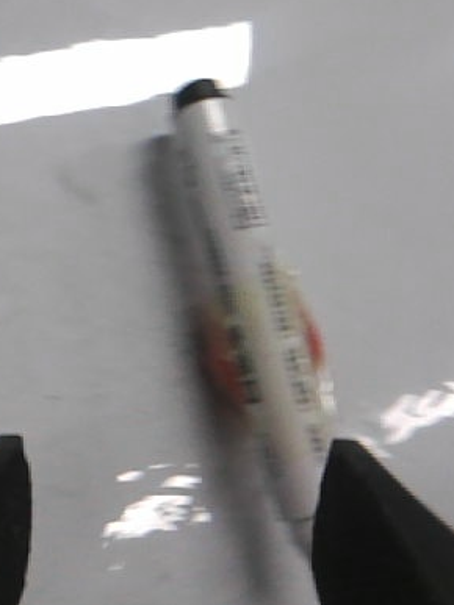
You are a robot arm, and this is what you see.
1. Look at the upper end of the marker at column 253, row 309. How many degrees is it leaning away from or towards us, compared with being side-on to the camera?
away by 4°
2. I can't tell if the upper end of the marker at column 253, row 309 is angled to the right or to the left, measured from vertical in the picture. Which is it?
left
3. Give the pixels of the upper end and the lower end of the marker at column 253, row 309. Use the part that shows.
column 189, row 83 and column 322, row 549
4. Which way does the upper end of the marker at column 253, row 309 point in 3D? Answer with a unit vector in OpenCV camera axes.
x=-0.27, y=-0.96, z=0.08
